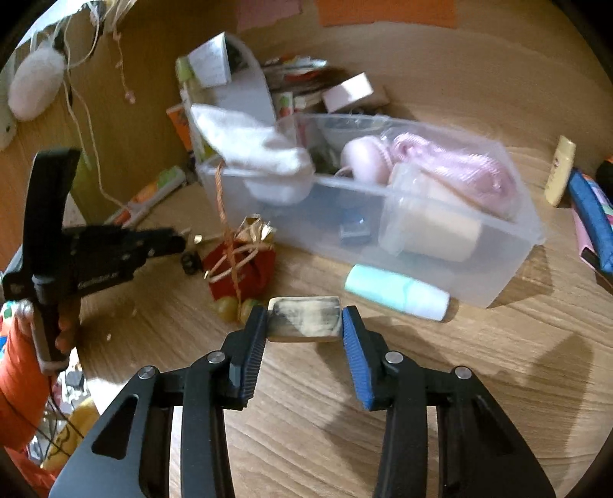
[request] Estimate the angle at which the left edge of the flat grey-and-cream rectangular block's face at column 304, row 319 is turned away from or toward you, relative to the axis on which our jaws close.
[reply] Away by 5°.
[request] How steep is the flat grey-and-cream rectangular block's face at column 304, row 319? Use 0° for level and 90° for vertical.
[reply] 11°.
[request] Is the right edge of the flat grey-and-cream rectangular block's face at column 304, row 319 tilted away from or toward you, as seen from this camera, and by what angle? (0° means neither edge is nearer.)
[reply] Toward by 4°.
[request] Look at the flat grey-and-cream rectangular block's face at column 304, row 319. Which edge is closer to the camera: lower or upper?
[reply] Lower.
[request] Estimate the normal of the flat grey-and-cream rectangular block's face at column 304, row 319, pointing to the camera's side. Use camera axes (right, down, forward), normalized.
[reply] (-0.06, -0.59, -0.81)
